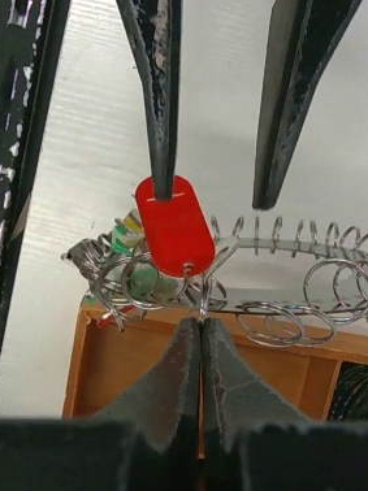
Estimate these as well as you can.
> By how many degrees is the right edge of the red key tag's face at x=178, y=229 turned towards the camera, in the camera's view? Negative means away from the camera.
-1
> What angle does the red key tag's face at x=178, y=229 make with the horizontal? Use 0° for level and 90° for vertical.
37 deg.
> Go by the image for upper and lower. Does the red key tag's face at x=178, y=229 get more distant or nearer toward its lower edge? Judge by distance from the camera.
Nearer.
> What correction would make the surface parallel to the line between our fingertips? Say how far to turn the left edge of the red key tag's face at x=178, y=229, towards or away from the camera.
Turn it 4 deg away from the camera.
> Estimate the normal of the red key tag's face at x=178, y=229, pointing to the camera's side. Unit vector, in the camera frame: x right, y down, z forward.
x=0.03, y=-0.48, z=-0.88
